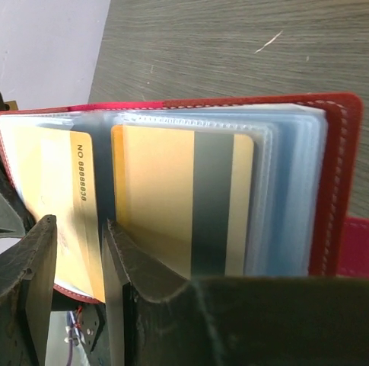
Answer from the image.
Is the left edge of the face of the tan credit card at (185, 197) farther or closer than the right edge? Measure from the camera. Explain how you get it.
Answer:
Normal (right, down, forward): [-0.43, 0.29, -0.86]
Result: Farther.
